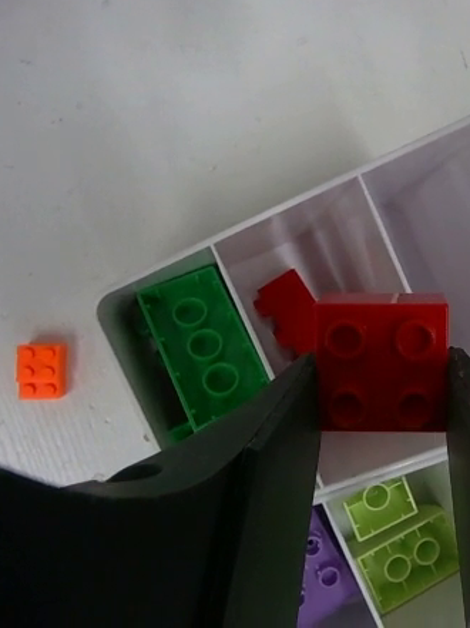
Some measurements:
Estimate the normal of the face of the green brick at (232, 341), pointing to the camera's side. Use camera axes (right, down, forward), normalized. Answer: x=-0.12, y=-0.41, z=-0.91
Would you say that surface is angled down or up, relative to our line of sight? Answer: Up
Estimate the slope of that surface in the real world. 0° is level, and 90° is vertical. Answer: 27°
